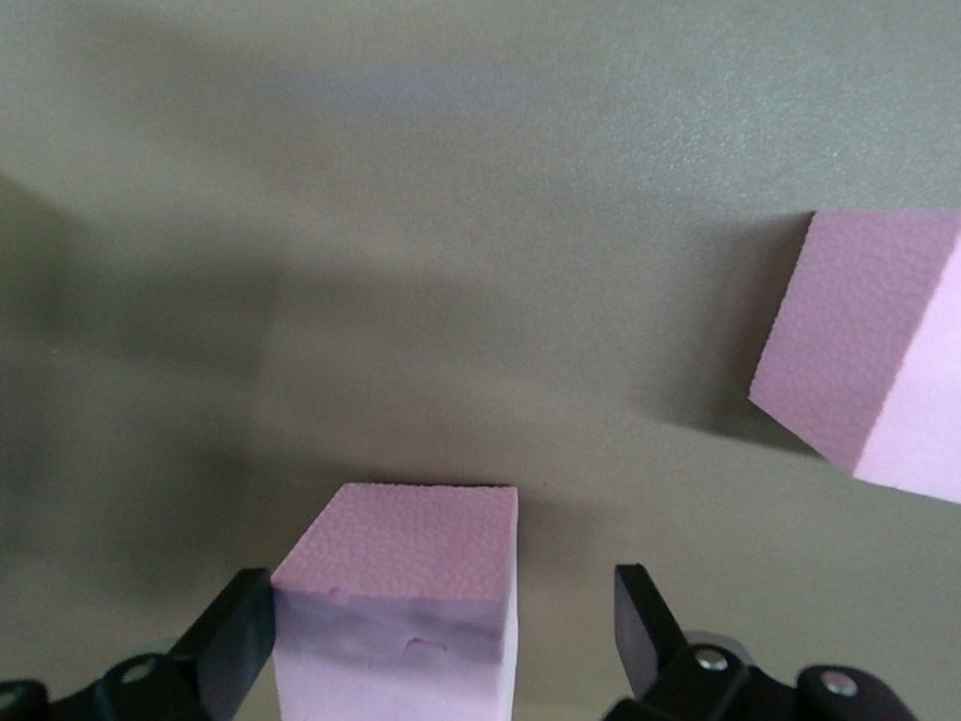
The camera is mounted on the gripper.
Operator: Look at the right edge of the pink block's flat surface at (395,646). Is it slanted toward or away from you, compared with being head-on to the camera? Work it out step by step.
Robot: Normal (right, down, forward): (-0.12, 0.25, -0.96)
Result: Toward
